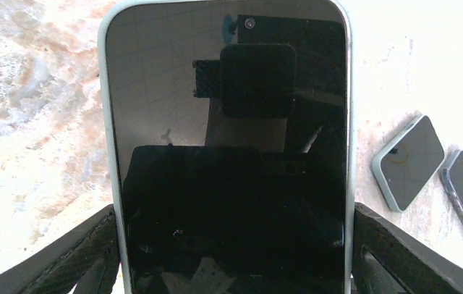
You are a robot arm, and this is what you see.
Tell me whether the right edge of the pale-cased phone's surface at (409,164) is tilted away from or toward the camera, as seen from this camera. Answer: away from the camera
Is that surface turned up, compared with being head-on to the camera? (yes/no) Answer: yes
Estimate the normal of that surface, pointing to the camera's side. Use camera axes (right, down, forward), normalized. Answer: [0.47, -0.11, -0.87]
